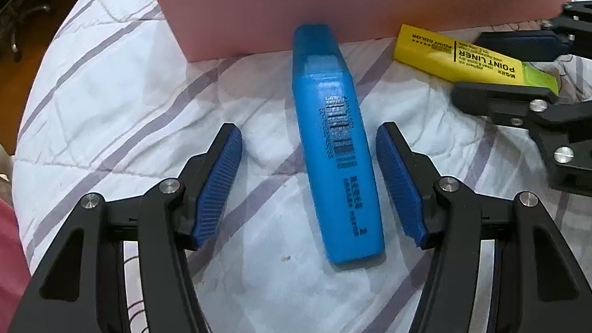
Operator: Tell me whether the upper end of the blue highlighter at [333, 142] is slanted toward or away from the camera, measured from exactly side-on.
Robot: away from the camera
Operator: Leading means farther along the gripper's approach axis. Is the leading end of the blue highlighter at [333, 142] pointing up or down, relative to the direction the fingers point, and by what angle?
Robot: up by 43 deg
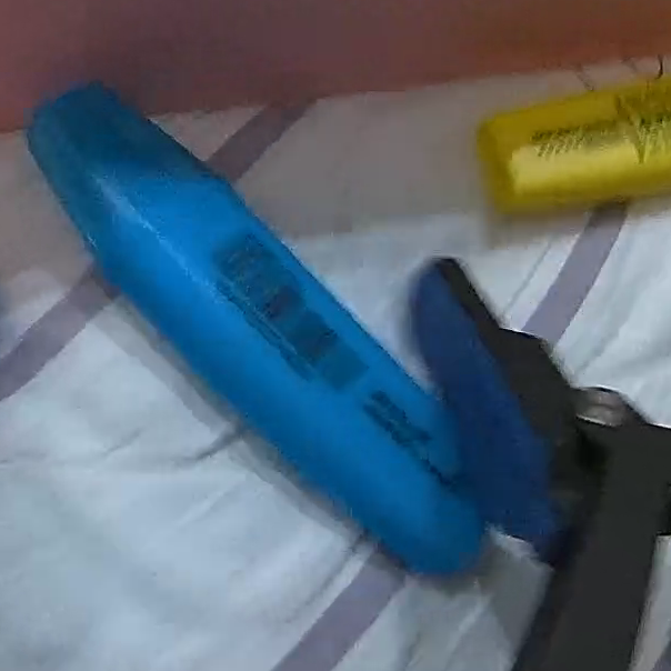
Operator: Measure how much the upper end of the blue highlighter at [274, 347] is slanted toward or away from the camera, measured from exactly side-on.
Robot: away from the camera by 4 deg
